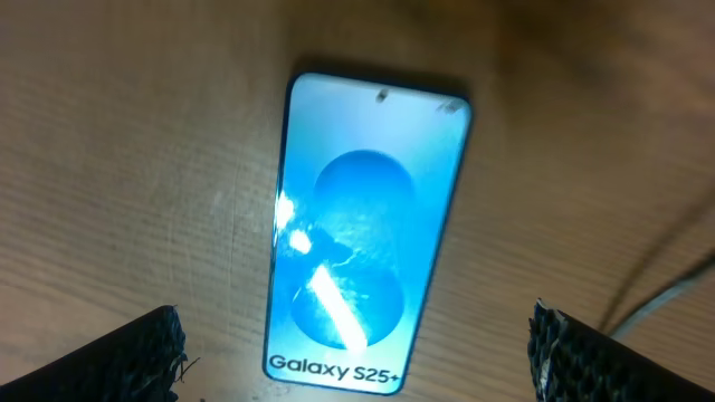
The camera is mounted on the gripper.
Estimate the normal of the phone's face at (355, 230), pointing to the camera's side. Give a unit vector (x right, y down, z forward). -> (-0.01, 0.33, -0.95)
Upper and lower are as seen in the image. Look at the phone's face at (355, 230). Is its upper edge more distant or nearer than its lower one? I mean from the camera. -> nearer
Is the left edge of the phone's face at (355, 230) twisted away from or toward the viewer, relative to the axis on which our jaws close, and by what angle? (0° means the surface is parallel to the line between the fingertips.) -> 0°
